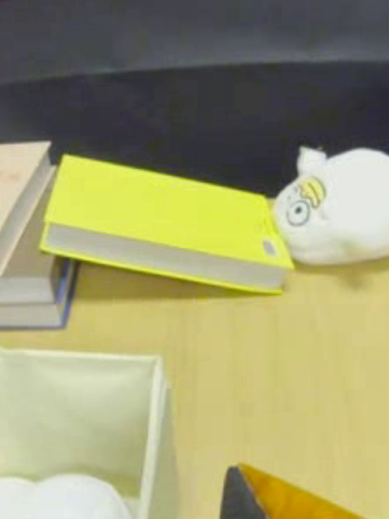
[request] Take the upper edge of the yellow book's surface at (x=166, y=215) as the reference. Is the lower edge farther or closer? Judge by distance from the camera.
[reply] closer
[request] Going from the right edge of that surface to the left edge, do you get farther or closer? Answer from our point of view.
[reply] closer
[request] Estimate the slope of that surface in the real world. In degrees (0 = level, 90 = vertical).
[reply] 25 degrees
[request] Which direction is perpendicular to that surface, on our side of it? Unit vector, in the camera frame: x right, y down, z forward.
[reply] (0.33, -0.73, -0.60)
